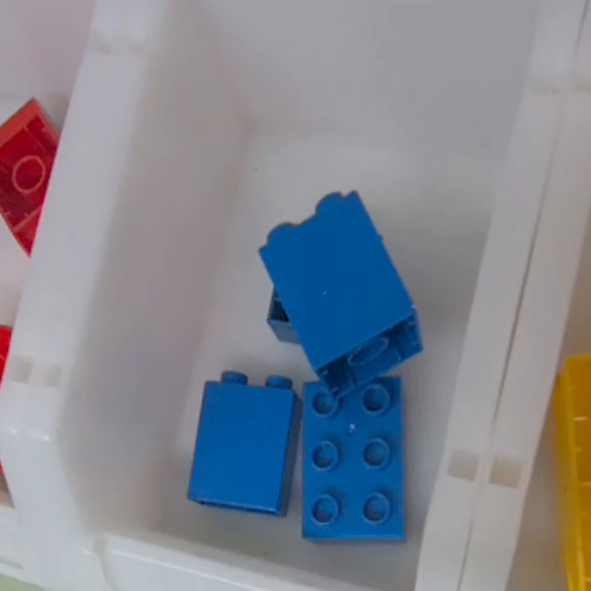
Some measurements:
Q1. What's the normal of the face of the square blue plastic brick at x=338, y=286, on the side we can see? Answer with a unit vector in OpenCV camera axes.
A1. x=-0.23, y=-0.35, z=-0.91

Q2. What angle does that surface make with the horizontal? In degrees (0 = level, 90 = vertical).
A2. 1°

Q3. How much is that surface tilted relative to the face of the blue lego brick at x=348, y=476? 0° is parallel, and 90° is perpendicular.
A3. 2°

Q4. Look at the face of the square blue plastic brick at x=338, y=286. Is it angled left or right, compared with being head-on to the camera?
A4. Left

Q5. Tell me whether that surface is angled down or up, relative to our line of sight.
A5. Up

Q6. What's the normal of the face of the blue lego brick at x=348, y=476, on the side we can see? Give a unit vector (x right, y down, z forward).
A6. x=-0.21, y=-0.37, z=-0.90

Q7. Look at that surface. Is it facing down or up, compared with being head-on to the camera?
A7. Up

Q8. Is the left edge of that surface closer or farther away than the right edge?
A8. Farther away

